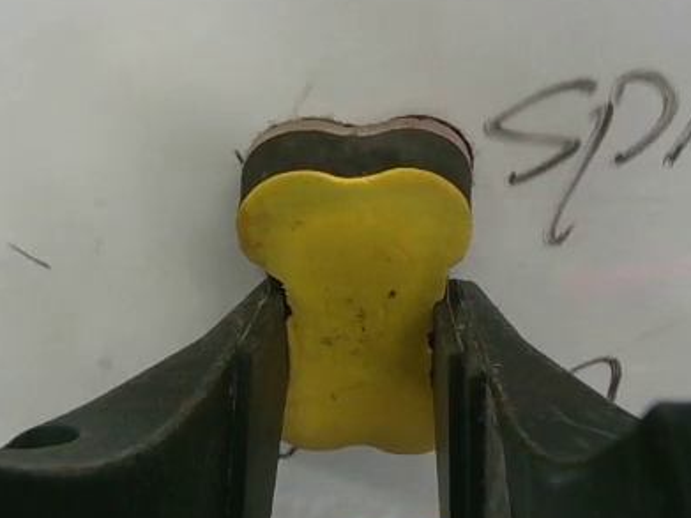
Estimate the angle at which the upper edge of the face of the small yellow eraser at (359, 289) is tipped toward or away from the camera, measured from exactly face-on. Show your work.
Normal (right, down, forward): x=-0.05, y=0.58, z=-0.81
Result: 38° toward
